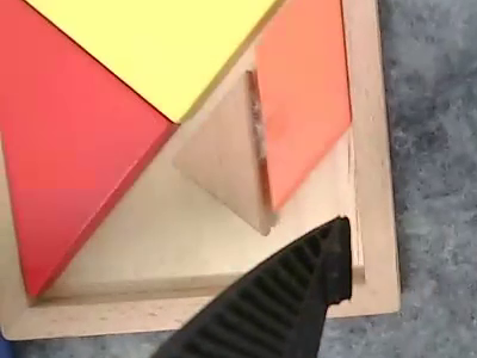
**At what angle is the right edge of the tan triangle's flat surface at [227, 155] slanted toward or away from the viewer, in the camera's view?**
Toward by 19°

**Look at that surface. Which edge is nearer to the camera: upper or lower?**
Upper

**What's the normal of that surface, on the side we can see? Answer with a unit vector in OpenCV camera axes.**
(-0.30, 0.19, -0.93)

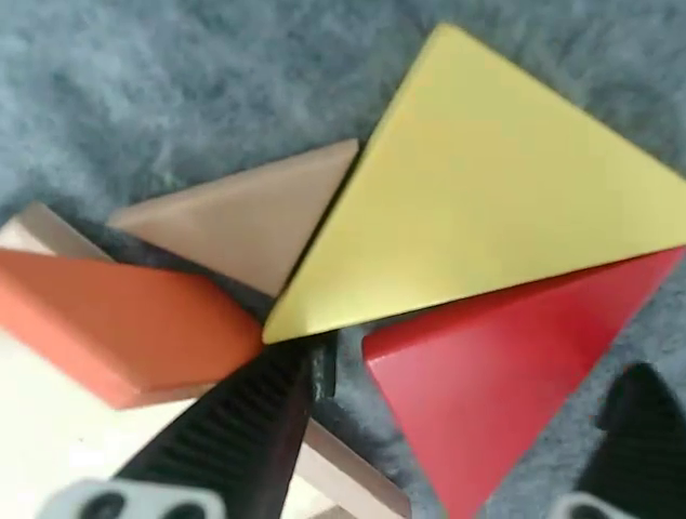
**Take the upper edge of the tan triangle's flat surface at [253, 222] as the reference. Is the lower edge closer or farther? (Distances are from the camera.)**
Farther

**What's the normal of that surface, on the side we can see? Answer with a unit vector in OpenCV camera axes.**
(0.03, 0.51, -0.86)

